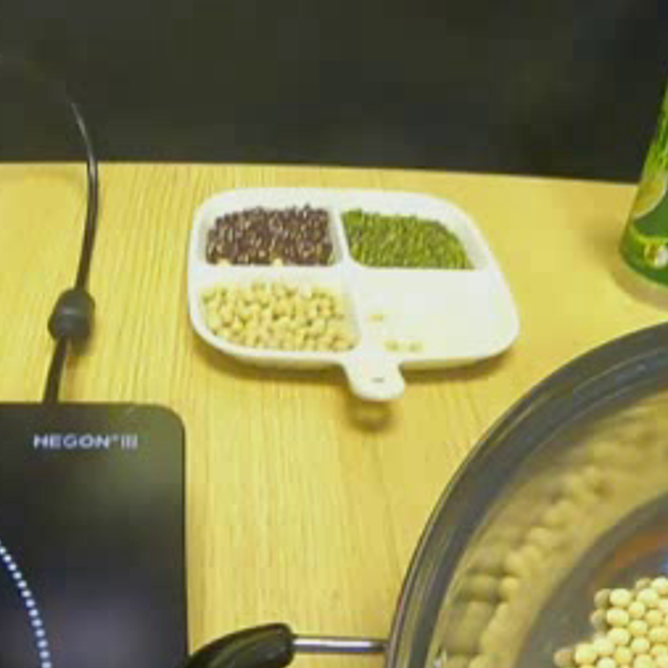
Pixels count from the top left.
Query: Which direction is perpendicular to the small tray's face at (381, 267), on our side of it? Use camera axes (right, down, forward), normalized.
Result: (0.07, -0.79, -0.61)
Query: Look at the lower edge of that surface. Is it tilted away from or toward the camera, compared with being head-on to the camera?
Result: toward
